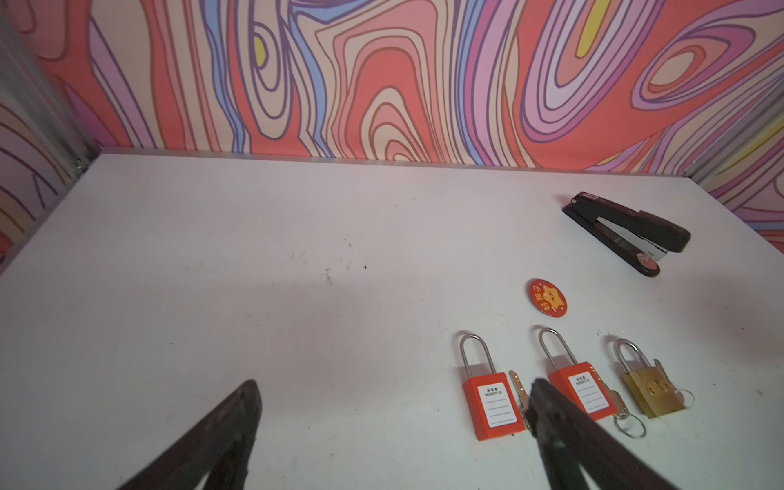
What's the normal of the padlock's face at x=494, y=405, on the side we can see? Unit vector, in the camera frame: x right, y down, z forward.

x=0.14, y=-0.63, z=-0.76

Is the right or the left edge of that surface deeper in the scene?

the right edge

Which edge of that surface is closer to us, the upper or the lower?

the lower edge

